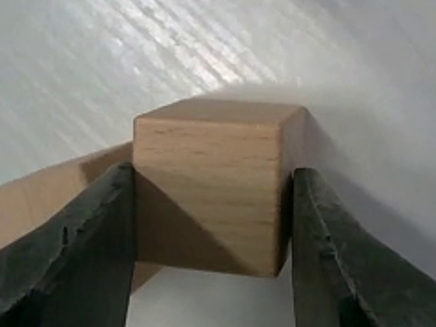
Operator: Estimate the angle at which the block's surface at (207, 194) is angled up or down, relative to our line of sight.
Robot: 14° down.
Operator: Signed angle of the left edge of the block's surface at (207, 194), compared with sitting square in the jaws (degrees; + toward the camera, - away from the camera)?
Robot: -15
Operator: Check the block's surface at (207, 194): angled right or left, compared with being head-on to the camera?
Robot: Left.
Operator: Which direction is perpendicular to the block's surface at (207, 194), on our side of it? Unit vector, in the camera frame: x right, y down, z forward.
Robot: x=-0.30, y=0.19, z=-0.93
